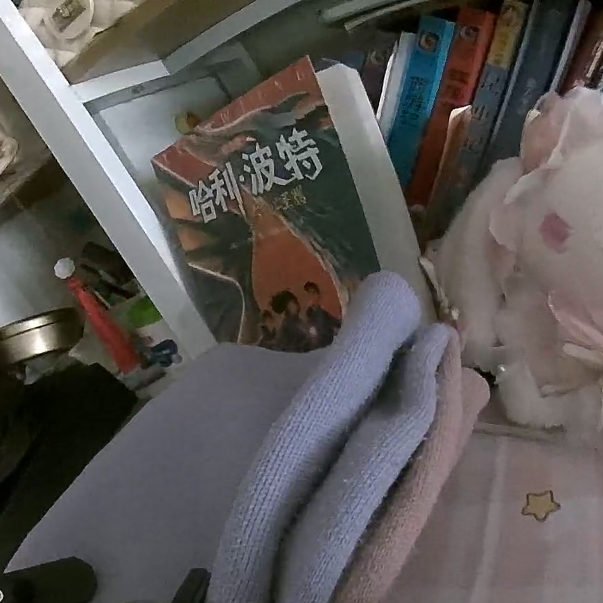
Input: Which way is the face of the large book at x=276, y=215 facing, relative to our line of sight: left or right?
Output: left
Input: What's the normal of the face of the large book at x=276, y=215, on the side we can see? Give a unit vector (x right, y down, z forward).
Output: (-0.65, 0.29, -0.70)
